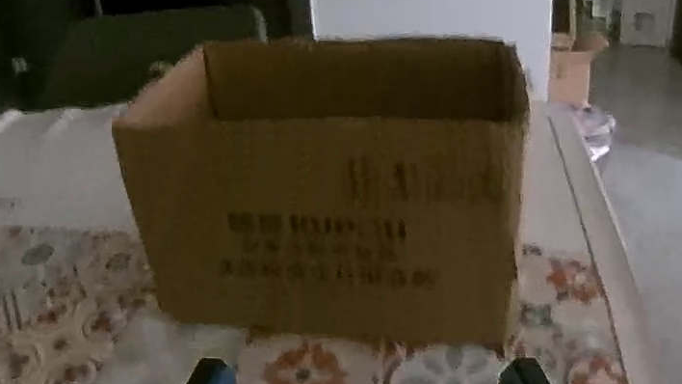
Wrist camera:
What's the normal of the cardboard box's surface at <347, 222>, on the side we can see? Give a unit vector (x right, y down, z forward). (-0.20, 0.53, -0.82)
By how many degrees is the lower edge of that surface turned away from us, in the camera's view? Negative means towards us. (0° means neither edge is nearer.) 36
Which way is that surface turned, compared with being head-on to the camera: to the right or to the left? Left.
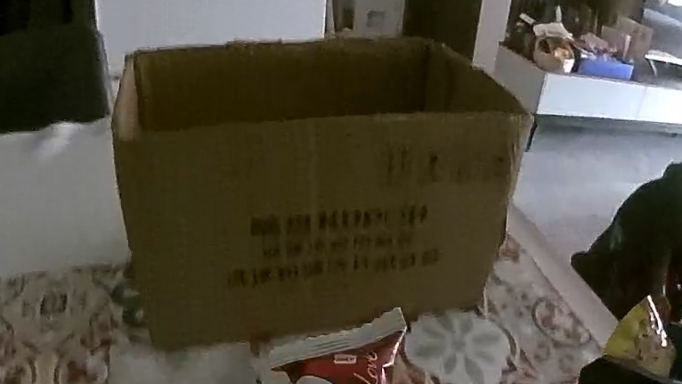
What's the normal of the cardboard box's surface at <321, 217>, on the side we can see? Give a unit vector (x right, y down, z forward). (0.25, 0.53, -0.81)
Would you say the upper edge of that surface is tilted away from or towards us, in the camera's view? Towards.
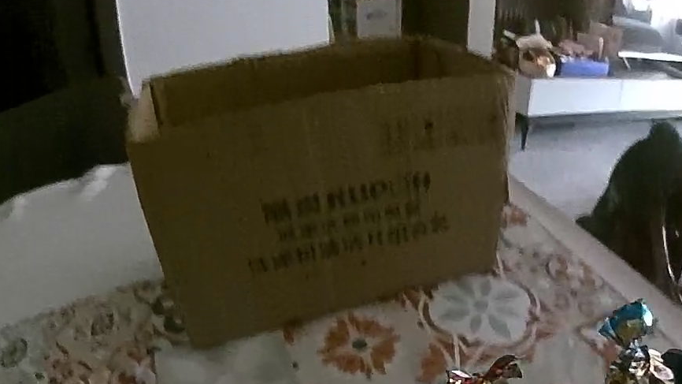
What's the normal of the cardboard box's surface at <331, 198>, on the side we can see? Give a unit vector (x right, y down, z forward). (0.28, 0.46, -0.85)
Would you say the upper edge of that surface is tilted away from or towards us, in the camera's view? Towards.
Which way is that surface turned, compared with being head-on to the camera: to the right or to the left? Right.
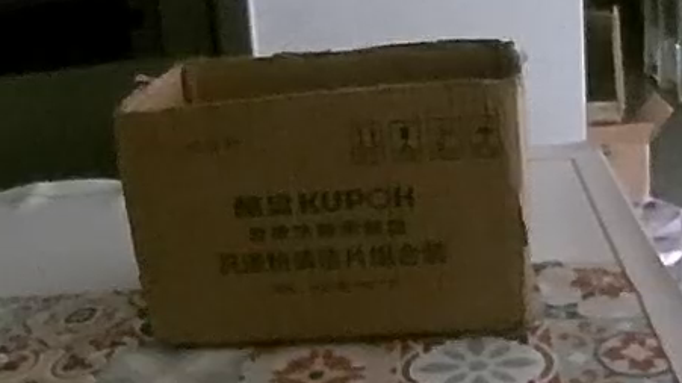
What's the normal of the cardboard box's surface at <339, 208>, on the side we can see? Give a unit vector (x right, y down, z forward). (-0.13, 0.34, -0.93)
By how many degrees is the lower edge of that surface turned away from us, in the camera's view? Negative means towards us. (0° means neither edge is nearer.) 21
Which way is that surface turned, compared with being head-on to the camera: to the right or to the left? Left.
